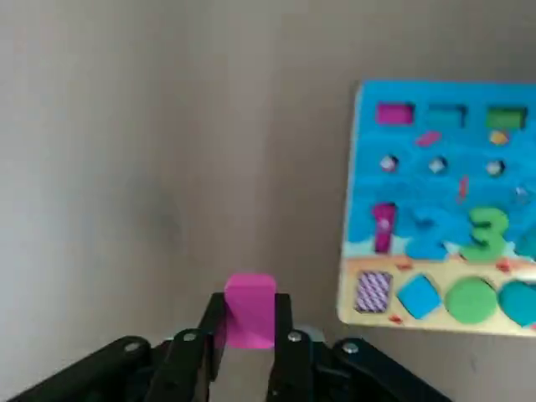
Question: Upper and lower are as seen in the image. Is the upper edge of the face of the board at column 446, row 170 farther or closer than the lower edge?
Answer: Closer.

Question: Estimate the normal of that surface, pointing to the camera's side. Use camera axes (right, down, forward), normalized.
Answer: (-0.08, 0.22, -0.97)

